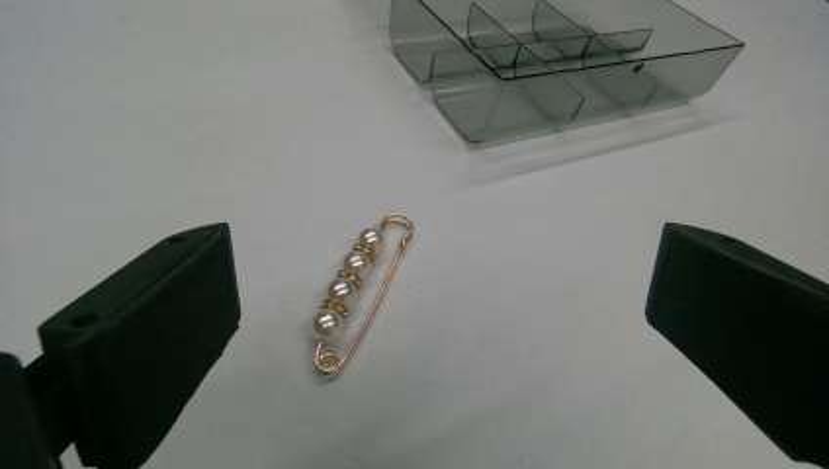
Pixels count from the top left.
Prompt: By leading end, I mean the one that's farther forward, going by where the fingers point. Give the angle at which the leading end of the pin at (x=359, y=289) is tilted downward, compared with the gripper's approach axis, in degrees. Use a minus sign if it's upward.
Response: -32

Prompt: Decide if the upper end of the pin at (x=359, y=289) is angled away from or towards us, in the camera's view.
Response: Away.

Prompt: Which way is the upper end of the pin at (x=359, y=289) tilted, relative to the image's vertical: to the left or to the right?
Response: Right.

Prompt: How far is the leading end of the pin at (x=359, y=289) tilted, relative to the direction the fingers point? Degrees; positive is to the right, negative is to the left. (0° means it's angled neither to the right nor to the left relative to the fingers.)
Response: 21

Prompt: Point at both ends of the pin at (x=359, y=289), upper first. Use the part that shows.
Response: (x=397, y=211) and (x=318, y=371)

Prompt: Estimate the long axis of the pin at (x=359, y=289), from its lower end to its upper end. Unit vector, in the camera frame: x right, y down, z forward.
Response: (0.31, -0.72, 0.62)

